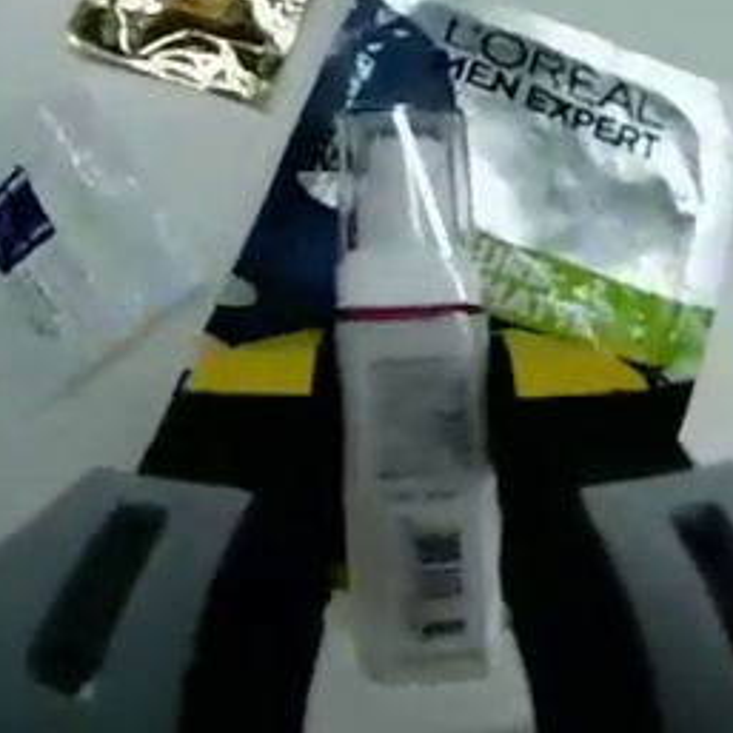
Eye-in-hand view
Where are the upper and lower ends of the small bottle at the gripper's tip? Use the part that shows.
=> (401, 106) and (430, 682)
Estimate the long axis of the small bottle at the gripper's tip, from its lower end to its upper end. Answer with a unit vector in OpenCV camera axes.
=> [-0.02, -1.00, 0.06]
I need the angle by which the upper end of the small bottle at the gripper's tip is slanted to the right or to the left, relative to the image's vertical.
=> 3 degrees left
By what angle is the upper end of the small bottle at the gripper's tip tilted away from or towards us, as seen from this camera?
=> 0 degrees
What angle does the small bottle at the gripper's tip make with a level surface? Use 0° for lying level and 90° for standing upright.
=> 8 degrees
